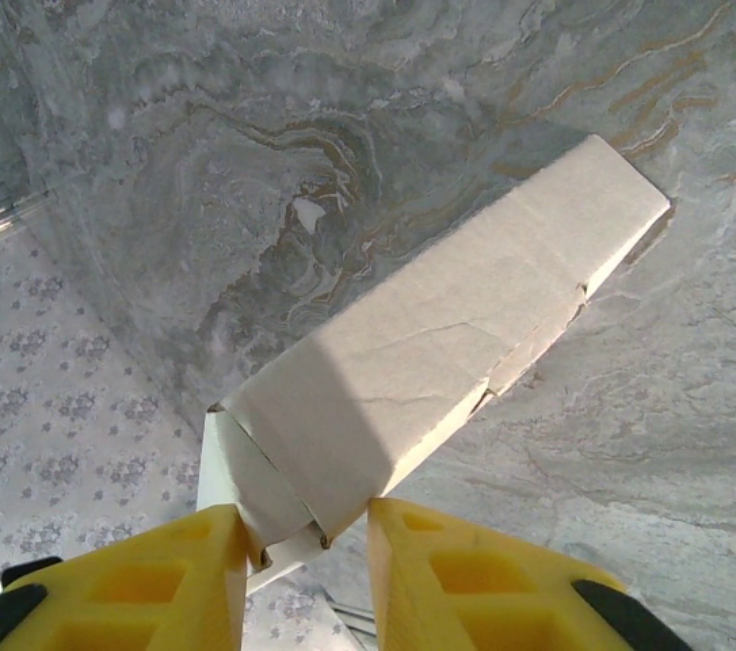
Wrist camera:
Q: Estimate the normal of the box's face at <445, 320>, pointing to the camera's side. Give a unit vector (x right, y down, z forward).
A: (0.26, -0.46, -0.85)
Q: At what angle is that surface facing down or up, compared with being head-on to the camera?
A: up by 30°
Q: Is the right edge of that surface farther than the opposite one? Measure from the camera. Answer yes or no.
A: yes
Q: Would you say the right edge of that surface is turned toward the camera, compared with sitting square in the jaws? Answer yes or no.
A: no
